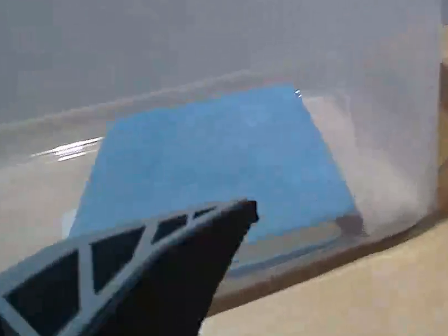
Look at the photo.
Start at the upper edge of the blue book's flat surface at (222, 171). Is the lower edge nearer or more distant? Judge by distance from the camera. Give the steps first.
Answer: Normal (right, down, forward): (0.18, 0.49, -0.85)
Result: More distant.
